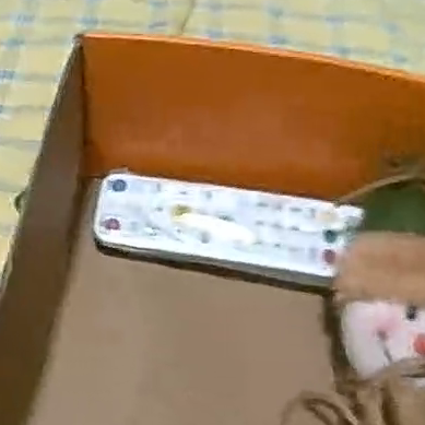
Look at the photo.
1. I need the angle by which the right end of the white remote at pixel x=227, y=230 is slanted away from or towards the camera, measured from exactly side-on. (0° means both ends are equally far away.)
Away from the camera by 3 degrees
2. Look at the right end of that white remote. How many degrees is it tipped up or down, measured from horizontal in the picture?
Down by 10 degrees
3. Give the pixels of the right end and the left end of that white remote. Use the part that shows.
x=357, y=253 and x=94, y=209
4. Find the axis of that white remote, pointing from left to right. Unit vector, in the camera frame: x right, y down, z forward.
(0.99, 0.14, 0.03)
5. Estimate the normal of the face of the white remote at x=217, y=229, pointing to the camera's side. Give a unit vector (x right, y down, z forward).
(0.10, -0.55, -0.83)
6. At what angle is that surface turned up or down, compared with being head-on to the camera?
Up by 32 degrees
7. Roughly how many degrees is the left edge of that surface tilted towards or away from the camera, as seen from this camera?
Towards the camera by 7 degrees
